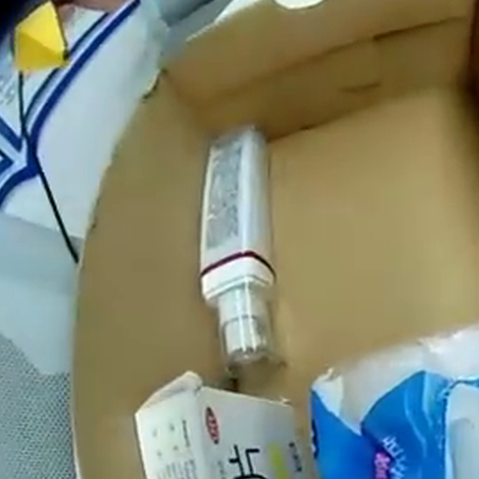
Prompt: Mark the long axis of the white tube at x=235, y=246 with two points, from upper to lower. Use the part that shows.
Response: x=238, y=129 and x=250, y=362

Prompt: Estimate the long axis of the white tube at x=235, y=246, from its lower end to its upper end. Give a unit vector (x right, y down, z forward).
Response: x=-0.09, y=-0.86, z=0.51

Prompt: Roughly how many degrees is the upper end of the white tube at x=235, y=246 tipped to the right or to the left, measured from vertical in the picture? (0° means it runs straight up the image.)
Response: 3 deg to the left

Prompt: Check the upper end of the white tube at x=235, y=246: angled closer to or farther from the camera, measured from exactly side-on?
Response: farther from the camera

